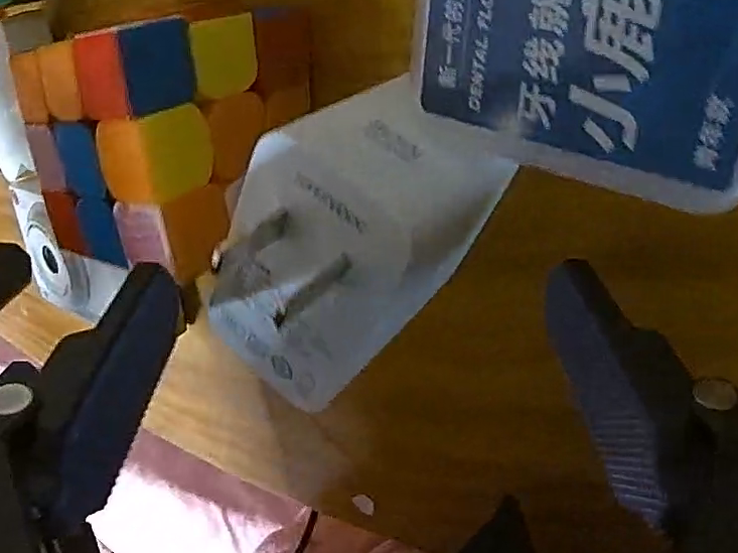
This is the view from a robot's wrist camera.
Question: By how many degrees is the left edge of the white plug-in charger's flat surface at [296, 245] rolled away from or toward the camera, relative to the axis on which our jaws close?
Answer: away by 30°

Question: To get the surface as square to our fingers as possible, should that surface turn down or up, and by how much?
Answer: turn it up by 3°

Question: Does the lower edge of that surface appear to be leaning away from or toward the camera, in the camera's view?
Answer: away

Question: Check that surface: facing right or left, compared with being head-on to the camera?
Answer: left

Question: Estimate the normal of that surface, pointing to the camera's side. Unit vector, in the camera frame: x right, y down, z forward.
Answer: (-0.49, 0.47, -0.73)

